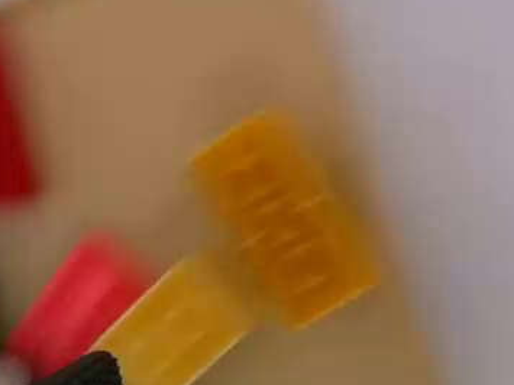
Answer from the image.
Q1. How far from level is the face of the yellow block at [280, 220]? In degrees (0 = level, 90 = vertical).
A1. 4°

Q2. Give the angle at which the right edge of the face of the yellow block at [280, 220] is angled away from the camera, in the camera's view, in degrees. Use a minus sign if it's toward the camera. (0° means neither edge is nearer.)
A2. -22

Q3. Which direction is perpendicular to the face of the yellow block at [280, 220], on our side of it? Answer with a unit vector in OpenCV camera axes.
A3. [-0.40, 0.15, -0.90]

